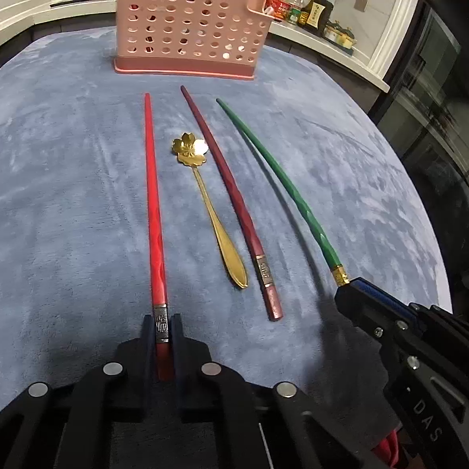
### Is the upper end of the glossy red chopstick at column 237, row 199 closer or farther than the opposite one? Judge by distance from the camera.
farther

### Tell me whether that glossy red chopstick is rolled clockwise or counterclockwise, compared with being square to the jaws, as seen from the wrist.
counterclockwise

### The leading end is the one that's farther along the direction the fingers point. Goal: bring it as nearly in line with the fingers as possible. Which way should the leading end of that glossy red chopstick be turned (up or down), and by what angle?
turn it 52 deg down

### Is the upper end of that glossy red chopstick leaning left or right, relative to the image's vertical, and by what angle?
22 deg left

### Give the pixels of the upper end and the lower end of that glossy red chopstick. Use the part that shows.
column 181, row 86 and column 277, row 320

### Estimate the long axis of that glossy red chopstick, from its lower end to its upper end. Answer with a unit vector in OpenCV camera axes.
(-0.30, -0.87, 0.38)

